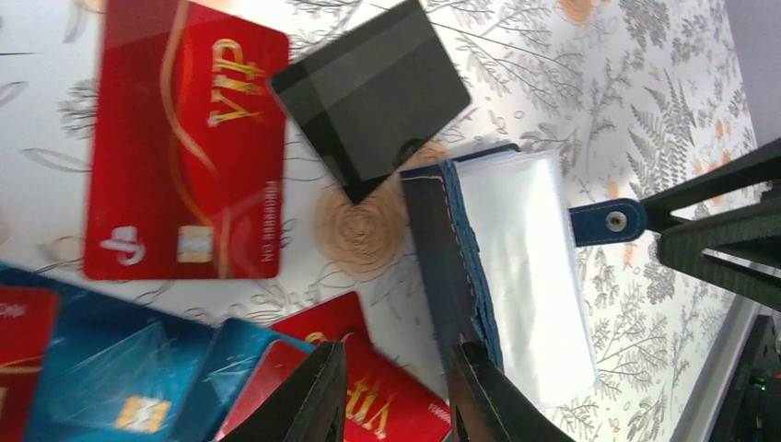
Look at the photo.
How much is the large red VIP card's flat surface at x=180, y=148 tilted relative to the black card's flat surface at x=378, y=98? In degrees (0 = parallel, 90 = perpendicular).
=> 0°
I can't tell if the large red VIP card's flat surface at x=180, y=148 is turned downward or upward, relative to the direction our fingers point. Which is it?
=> Up
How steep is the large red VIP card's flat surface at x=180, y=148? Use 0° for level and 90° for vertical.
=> 0°
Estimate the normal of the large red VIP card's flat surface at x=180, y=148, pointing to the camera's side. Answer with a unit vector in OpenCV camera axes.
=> (0.56, -0.05, -0.83)
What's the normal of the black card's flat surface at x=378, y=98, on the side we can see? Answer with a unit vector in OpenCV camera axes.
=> (0.56, -0.05, -0.82)
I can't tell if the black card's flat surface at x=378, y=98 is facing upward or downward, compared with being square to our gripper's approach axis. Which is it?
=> Up
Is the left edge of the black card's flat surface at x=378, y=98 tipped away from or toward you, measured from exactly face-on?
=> Toward
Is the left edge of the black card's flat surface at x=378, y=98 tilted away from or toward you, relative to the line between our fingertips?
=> Toward
